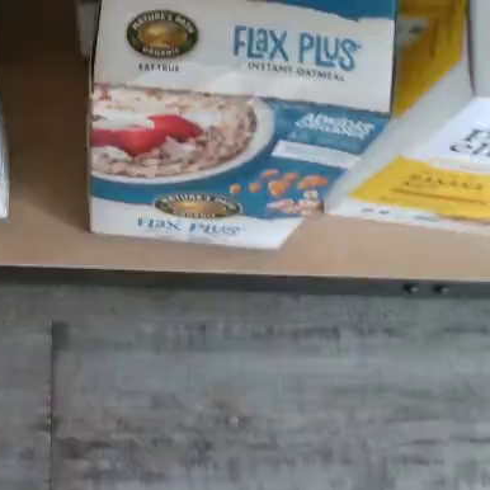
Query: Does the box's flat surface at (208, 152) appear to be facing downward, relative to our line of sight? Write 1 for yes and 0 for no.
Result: 1
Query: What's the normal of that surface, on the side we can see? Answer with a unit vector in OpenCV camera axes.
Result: [-0.05, 0.94, -0.33]
